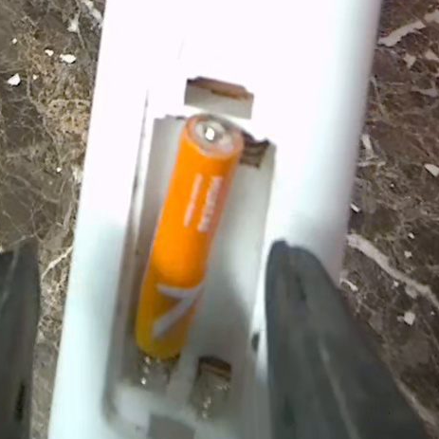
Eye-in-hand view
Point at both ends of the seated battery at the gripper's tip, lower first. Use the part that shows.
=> column 150, row 358 and column 217, row 118
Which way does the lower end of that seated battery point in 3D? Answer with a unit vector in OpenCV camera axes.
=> (-0.28, 0.78, 0.56)
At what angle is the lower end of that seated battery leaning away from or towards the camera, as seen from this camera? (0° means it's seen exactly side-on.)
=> away from the camera by 37°
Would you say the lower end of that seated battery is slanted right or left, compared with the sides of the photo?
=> left
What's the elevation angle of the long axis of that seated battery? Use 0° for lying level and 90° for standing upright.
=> 50°
